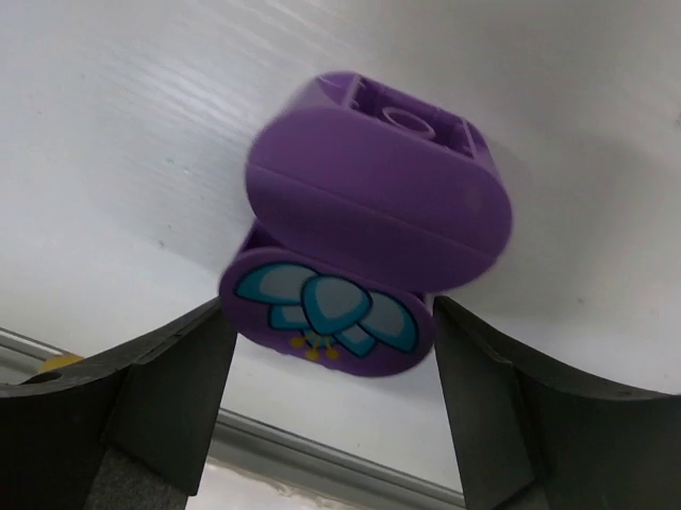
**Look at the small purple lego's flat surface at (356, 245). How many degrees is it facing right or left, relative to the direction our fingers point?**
Left by 6°.

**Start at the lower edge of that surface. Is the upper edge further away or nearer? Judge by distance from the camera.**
Nearer.

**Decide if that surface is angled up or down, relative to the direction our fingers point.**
Up.

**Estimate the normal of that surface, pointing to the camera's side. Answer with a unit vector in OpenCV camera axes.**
(-0.13, 0.58, -0.81)

